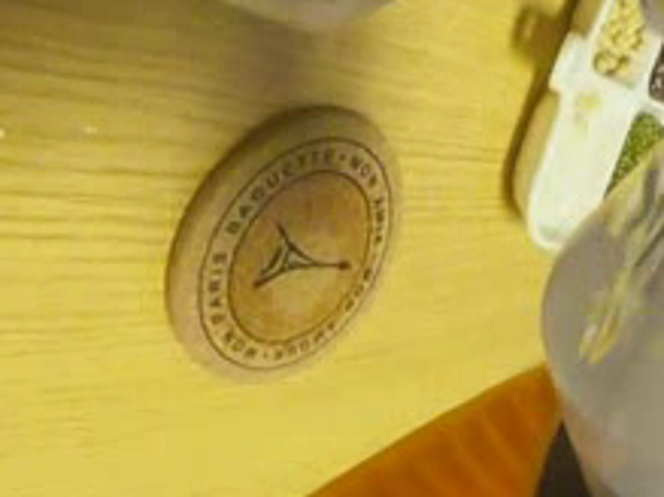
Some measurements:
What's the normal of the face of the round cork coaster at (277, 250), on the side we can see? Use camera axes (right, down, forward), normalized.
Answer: x=0.74, y=0.33, z=-0.58
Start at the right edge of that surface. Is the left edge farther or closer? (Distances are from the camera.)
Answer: Closer.
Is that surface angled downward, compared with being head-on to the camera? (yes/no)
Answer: Yes.
